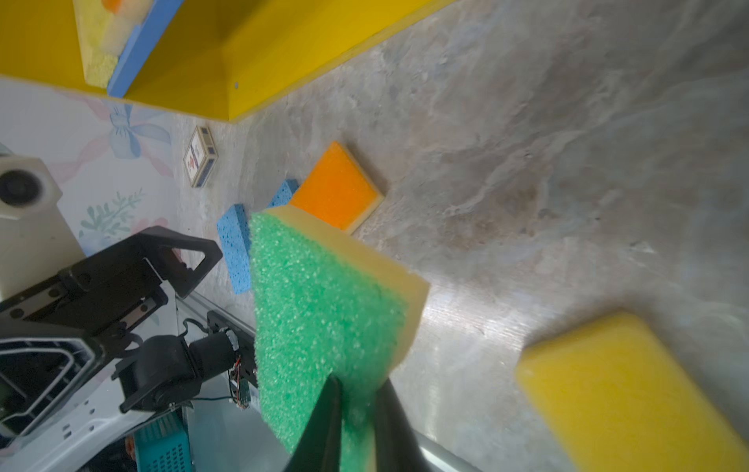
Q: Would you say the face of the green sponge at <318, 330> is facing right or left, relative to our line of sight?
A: Left
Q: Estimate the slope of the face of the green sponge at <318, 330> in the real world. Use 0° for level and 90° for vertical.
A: 2°
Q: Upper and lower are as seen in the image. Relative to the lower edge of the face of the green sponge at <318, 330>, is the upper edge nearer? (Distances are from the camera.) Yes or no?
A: Yes
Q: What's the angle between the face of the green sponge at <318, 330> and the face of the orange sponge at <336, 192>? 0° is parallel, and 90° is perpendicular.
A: 12°
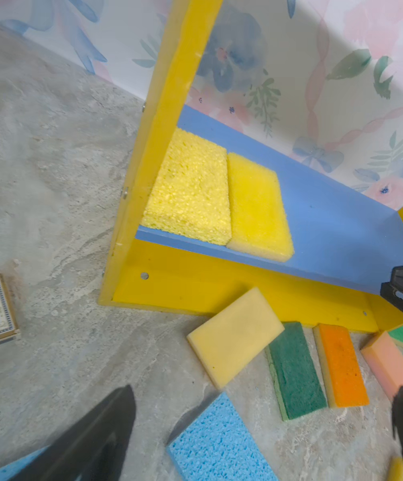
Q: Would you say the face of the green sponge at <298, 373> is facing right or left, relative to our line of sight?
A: Right
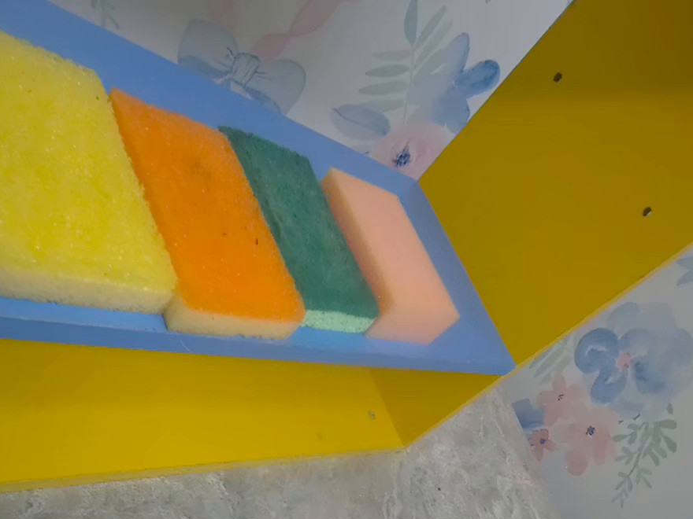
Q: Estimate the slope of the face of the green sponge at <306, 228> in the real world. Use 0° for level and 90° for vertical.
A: 1°
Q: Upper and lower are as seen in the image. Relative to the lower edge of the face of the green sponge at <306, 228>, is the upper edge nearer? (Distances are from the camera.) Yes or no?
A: No
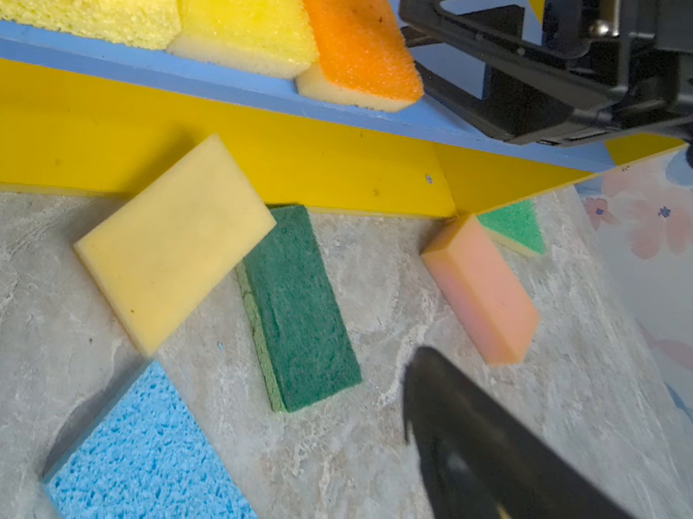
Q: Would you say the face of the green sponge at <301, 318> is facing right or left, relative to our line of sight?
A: Right
